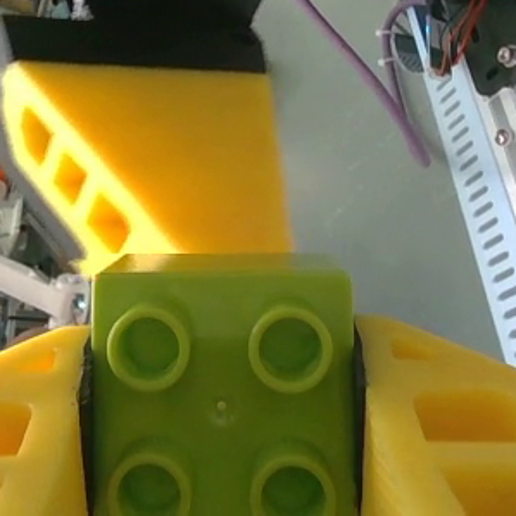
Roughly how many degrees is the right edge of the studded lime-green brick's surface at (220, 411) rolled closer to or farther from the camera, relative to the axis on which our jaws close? 3 degrees closer
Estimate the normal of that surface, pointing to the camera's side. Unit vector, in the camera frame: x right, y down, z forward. x=0.01, y=0.07, z=-1.00
